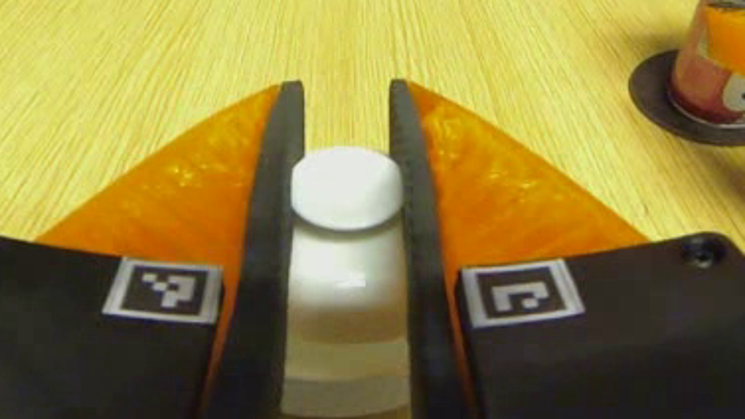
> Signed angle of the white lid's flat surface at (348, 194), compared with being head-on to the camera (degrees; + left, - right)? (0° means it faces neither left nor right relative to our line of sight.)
-3
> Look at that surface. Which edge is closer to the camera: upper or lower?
lower
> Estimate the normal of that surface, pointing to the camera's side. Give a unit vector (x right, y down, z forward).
(0.06, -0.58, -0.81)
